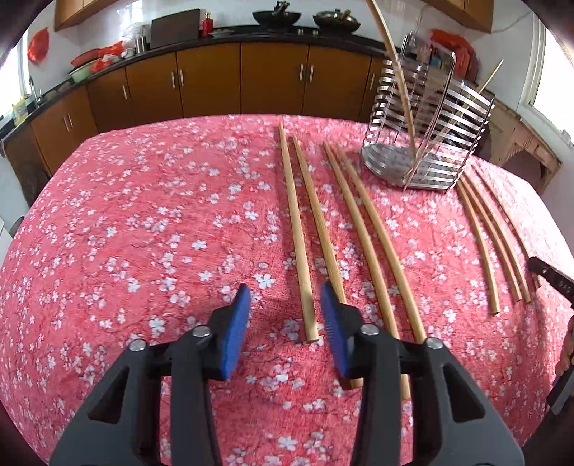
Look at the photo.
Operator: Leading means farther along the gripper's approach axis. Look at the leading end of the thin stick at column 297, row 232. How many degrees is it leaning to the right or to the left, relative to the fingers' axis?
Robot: to the left by 6 deg
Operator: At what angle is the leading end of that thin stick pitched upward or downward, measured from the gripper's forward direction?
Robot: upward by 36 deg
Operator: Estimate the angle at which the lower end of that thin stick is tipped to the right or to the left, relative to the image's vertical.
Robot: to the right by 8 deg
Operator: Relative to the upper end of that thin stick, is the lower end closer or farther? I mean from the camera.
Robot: closer
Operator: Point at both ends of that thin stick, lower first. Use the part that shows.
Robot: column 312, row 341 and column 280, row 123
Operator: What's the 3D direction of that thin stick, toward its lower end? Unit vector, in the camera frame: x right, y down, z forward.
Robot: x=0.09, y=0.78, z=-0.62
